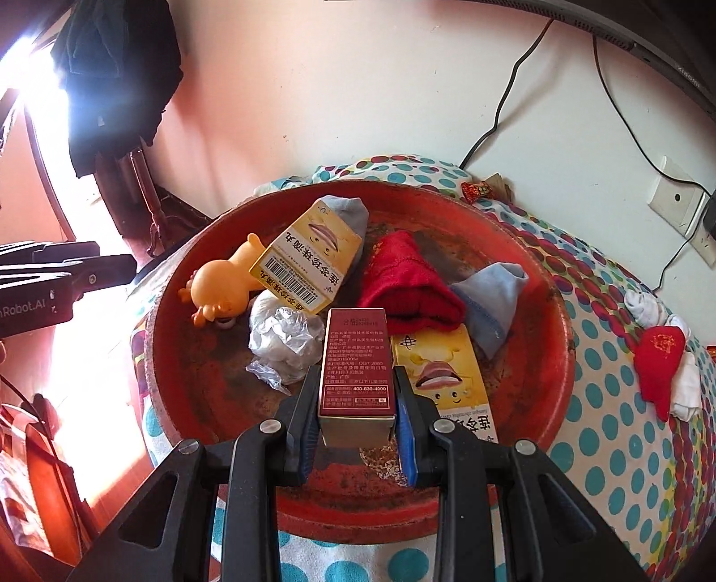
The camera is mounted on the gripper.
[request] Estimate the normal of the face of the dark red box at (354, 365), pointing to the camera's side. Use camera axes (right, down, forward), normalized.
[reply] x=-0.02, y=-0.80, z=-0.60
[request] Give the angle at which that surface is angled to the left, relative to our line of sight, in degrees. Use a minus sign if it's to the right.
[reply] 2
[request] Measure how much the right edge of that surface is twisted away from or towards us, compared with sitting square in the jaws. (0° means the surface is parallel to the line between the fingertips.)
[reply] Towards by 1°
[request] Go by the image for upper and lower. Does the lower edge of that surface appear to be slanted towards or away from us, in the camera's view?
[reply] Towards
